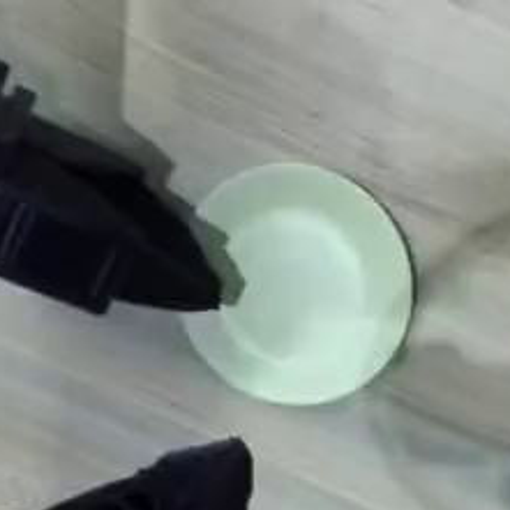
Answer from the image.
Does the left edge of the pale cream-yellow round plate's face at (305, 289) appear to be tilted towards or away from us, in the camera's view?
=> Away.
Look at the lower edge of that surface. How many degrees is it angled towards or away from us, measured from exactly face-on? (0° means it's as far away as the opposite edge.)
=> 4° away.
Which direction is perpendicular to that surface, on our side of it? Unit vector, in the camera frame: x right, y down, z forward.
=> [-0.31, 0.03, -0.95]
